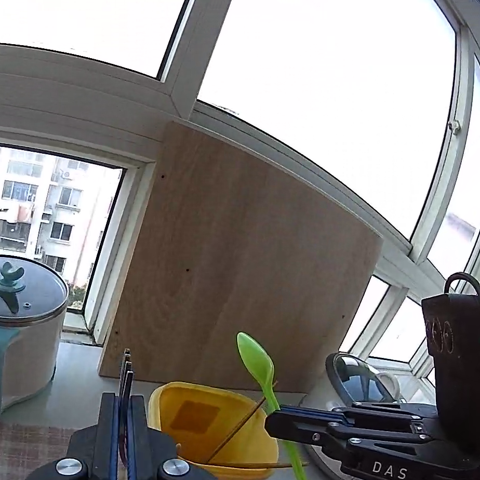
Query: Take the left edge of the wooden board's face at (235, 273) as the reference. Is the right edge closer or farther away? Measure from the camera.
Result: Farther away
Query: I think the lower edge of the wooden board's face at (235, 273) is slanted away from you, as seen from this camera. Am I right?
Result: Yes
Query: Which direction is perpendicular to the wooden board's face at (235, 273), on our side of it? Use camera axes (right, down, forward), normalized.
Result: x=0.51, y=0.22, z=-0.83
